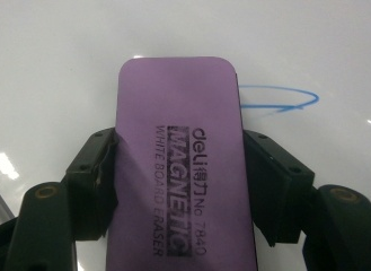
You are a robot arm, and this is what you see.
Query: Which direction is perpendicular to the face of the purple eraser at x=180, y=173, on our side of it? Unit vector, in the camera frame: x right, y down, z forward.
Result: x=0.06, y=-0.28, z=-0.96
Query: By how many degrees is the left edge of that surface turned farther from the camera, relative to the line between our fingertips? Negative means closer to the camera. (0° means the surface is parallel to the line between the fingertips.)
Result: 4
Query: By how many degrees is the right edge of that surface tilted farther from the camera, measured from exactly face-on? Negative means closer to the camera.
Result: 3
